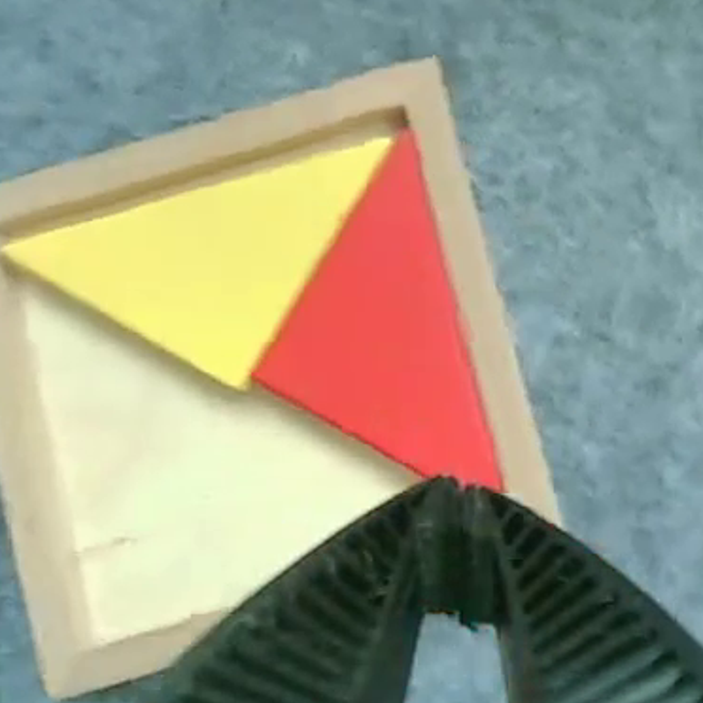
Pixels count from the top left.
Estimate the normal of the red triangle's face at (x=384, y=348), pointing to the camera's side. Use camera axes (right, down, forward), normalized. x=-0.21, y=-0.09, z=-0.97
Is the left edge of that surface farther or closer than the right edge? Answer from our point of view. farther
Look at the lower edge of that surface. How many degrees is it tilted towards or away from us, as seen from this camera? 6 degrees towards us
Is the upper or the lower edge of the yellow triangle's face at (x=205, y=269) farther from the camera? the upper edge
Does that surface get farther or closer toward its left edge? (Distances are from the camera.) farther
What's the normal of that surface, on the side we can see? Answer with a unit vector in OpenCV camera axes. x=-0.23, y=-0.12, z=-0.97
